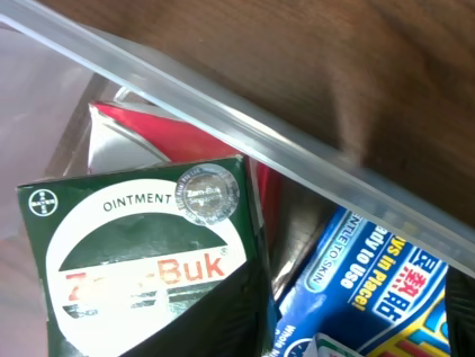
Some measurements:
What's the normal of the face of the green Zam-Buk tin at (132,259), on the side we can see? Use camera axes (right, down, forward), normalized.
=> x=-0.25, y=0.13, z=-0.96
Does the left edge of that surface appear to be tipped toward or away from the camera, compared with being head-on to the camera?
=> away
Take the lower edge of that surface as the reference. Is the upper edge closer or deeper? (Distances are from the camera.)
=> closer
